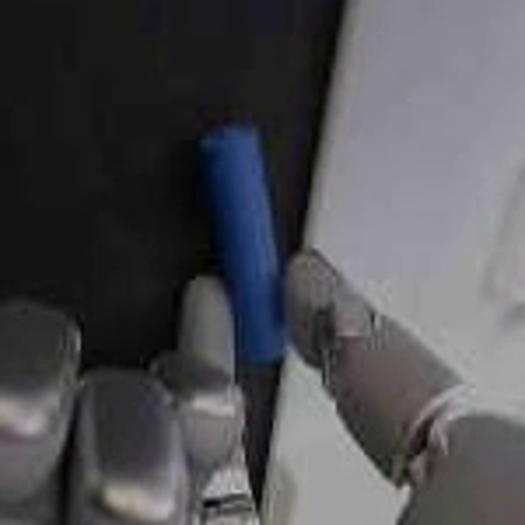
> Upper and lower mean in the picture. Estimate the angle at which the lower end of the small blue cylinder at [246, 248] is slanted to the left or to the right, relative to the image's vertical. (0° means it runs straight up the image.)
9° right
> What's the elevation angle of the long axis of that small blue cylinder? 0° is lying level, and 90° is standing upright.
5°
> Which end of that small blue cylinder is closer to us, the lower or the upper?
upper
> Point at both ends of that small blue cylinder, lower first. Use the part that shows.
[266, 368] and [226, 126]
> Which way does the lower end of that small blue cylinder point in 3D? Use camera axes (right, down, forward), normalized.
(0.17, 0.88, 0.45)
